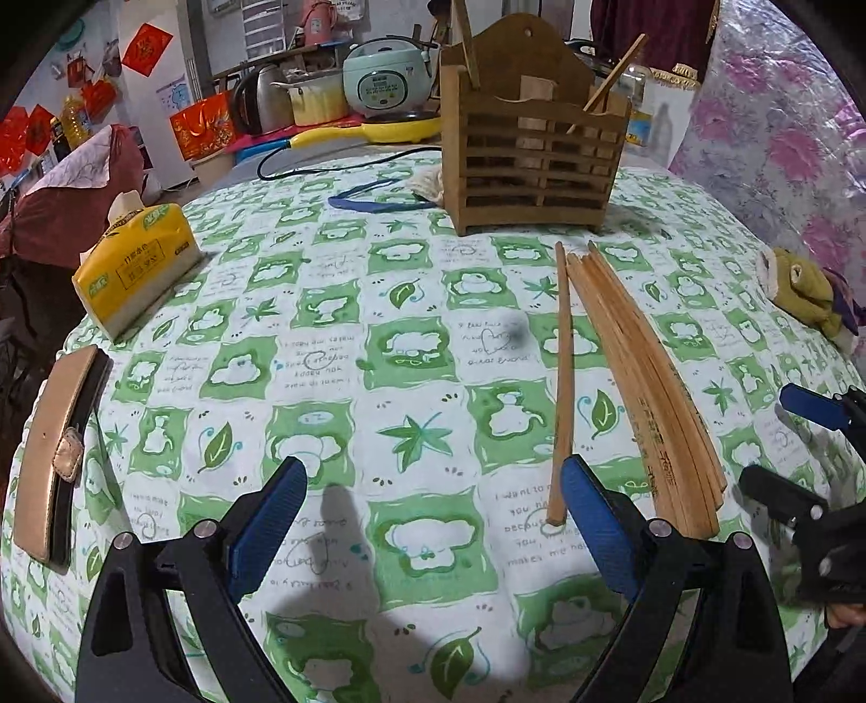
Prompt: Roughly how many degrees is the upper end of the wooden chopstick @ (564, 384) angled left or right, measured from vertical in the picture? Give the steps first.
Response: Ends: upper (560, 242); lower (553, 525)
Result: 1 degree right

